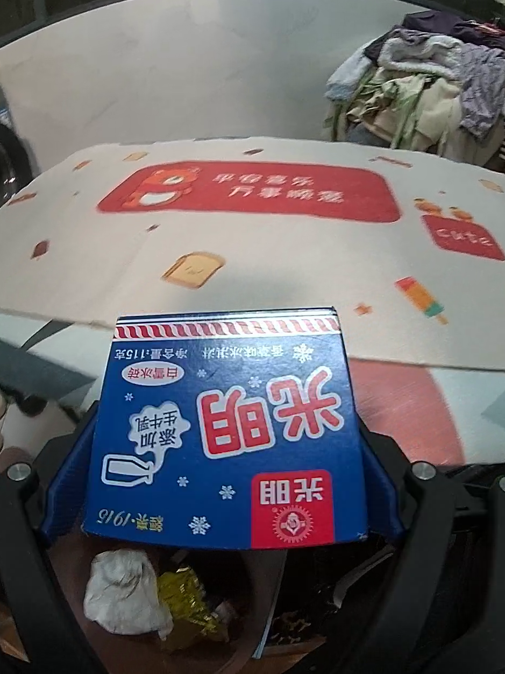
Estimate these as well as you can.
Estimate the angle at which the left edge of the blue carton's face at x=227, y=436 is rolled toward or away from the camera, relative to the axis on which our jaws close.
6 deg away from the camera
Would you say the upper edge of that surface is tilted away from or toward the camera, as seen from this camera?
Away from the camera
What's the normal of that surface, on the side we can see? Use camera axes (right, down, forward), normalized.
[-0.02, -0.57, -0.82]
